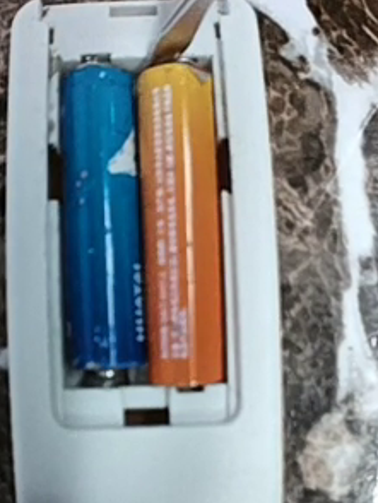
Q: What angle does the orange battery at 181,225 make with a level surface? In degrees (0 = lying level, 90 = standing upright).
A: 1°.
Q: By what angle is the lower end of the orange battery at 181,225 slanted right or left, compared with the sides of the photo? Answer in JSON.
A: {"direction": "right", "degrees": 3}
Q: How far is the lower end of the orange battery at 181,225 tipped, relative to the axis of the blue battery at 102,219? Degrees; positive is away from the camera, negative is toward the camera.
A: 0
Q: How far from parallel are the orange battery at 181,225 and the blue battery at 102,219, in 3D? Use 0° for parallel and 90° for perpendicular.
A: 1°.
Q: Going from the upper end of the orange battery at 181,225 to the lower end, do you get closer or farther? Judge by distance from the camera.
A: Closer.
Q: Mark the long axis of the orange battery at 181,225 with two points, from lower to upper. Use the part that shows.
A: 187,387 and 173,63
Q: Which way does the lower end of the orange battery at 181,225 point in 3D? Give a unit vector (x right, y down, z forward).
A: (0.04, 0.99, -0.16)
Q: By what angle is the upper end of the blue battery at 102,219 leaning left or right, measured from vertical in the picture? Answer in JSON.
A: {"direction": "left", "degrees": 3}
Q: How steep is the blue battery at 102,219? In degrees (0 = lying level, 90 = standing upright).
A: 1°.
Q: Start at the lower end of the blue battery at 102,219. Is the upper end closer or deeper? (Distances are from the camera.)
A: Deeper.
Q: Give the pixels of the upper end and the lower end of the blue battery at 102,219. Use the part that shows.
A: 95,62 and 110,377
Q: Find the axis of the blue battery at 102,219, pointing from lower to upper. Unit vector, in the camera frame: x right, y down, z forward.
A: (-0.06, -0.98, 0.17)
